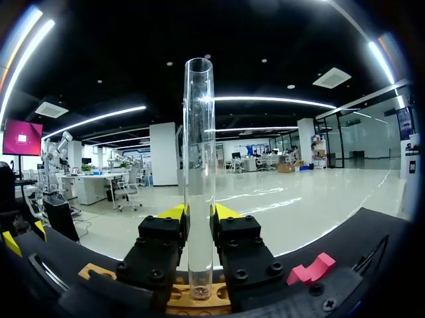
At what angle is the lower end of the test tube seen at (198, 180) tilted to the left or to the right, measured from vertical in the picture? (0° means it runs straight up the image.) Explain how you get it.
Ends: lower (202, 299); upper (198, 58)
Result: To the right by 1 degree.
